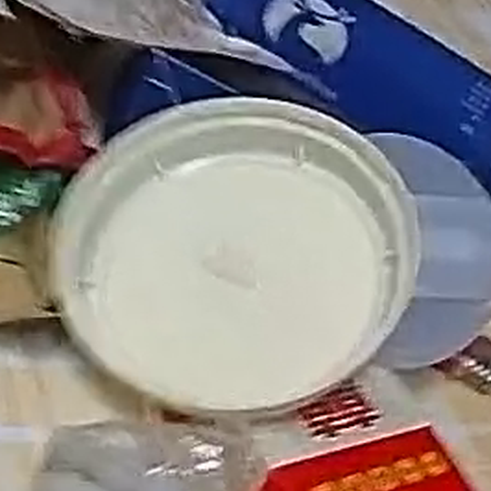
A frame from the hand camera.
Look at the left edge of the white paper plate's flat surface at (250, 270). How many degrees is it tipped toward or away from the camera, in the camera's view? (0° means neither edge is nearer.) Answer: 1° away
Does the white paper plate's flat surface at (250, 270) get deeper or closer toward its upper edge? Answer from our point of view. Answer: deeper
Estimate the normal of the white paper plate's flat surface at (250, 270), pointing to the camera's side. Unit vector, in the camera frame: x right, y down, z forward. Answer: x=-0.02, y=-0.38, z=-0.93
